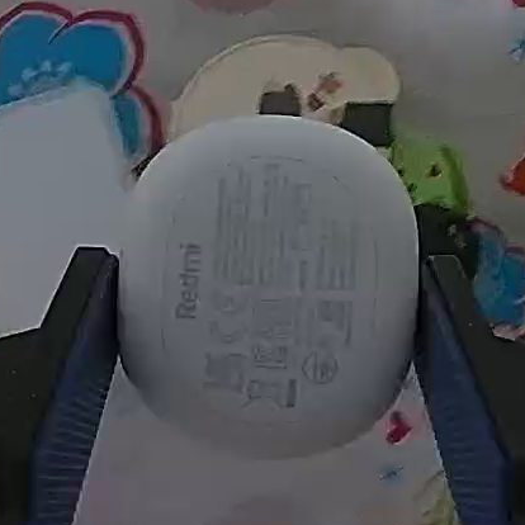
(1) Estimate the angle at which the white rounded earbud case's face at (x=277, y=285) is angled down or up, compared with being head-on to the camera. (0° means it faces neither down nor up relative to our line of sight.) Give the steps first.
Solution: Normal (right, down, forward): [0.01, -0.03, -1.00]
Result: 0°
